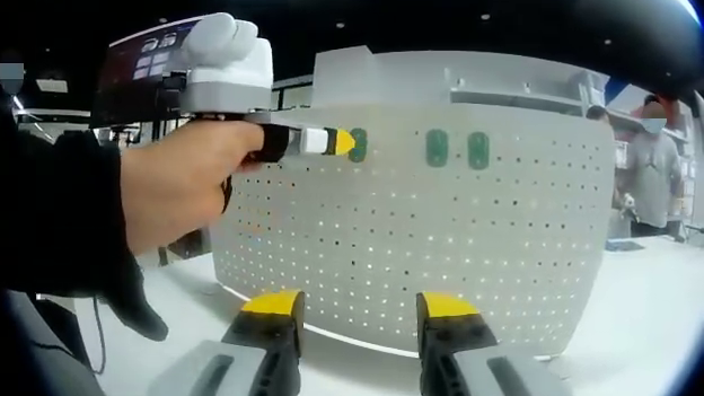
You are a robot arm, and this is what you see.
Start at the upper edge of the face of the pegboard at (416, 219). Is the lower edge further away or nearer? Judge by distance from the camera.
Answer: Further away
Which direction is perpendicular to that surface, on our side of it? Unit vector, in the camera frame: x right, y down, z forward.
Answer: x=-0.39, y=0.11, z=-0.92
